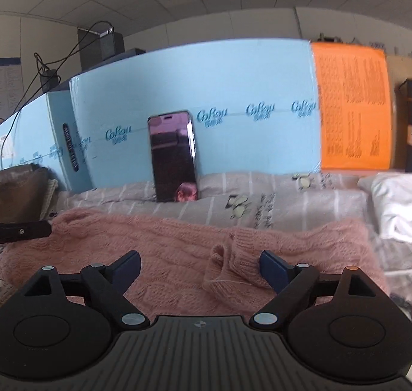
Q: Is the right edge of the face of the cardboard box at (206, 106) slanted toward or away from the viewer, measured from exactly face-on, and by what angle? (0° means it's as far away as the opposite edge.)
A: away by 1 deg
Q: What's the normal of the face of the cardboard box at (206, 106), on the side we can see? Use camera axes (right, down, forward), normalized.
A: x=0.02, y=0.37, z=-0.93
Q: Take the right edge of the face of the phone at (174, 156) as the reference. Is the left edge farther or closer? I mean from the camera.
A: farther
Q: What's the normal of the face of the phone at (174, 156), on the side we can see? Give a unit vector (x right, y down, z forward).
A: x=-0.11, y=0.14, z=-0.98
